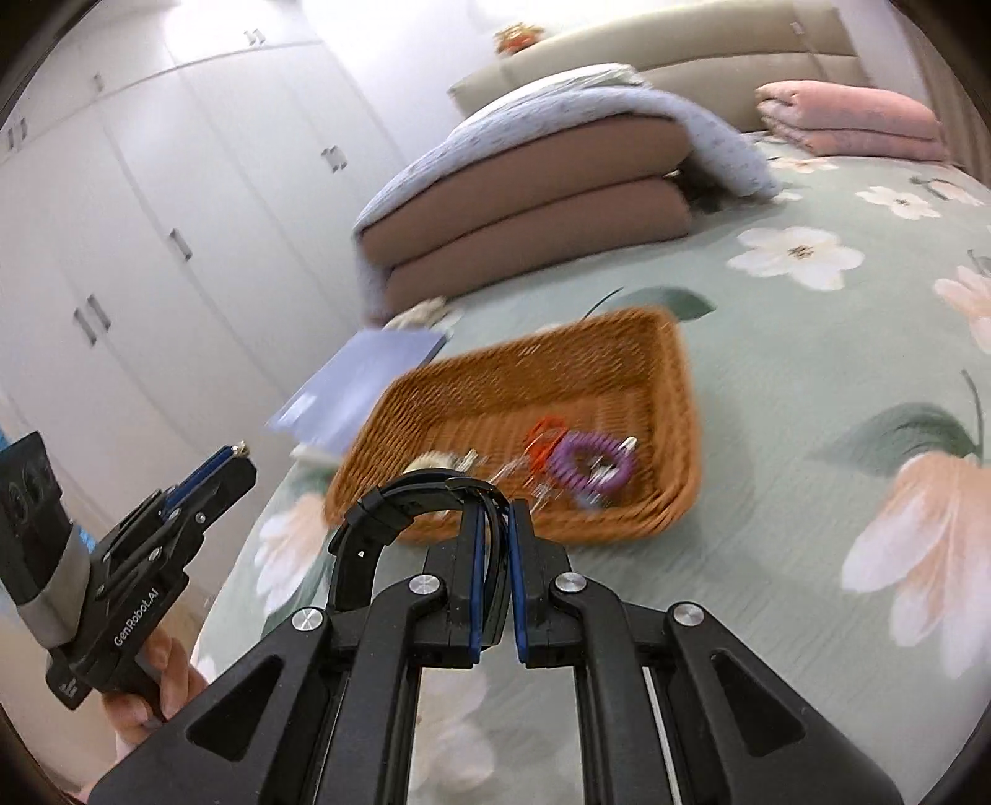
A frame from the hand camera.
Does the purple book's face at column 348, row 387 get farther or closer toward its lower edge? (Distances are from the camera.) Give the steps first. Normal (right, down, forward): x=-0.16, y=-0.72, z=-0.68
Result: closer
